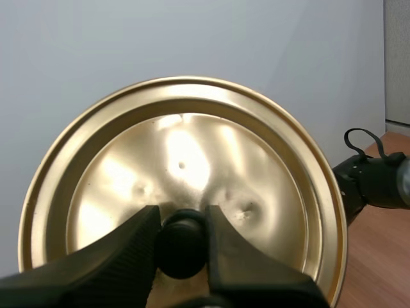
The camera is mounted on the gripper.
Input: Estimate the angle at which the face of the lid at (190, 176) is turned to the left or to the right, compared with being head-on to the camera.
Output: 3° left
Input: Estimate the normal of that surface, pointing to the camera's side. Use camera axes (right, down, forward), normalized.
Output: [0.00, -0.11, -0.99]
